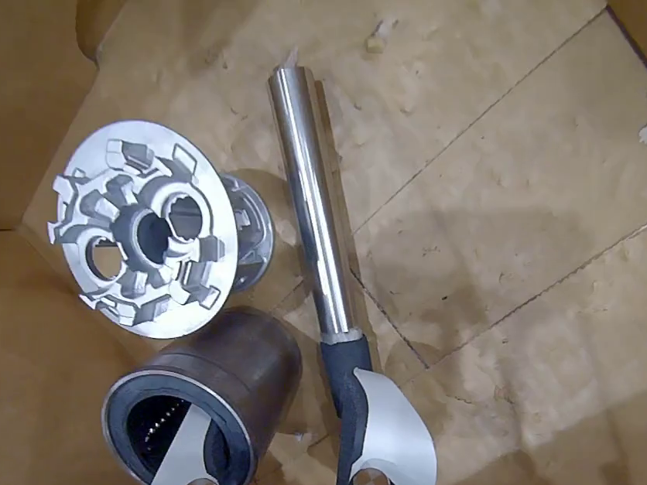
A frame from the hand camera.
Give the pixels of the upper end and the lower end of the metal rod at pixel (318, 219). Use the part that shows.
(286, 65) and (341, 342)

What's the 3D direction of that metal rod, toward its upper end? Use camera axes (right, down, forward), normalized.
x=-0.19, y=-0.98, z=0.06

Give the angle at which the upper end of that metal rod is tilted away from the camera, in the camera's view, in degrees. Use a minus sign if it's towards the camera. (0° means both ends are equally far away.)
7

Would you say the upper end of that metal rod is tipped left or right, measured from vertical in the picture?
Left

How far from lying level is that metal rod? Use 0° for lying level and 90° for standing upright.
2 degrees

